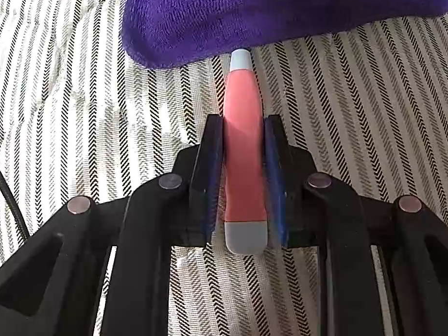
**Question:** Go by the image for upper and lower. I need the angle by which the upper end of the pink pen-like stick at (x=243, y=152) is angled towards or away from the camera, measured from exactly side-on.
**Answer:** 8 deg away.

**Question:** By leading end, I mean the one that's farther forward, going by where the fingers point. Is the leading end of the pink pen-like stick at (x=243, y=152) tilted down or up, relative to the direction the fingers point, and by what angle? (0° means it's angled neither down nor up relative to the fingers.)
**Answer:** 48 deg up.

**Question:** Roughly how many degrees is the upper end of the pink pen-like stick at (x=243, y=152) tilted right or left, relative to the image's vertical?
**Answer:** 3 deg left.

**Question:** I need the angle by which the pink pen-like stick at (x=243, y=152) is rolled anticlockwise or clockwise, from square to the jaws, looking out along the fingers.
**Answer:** 4 deg anticlockwise.

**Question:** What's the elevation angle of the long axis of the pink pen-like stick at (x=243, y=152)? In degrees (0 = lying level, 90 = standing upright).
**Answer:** 1 deg.

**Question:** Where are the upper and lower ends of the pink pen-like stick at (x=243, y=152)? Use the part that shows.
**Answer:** (x=238, y=49) and (x=249, y=255)

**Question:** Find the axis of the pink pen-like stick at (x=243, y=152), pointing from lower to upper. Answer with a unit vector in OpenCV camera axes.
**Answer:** (-0.03, -1.00, 0.07)

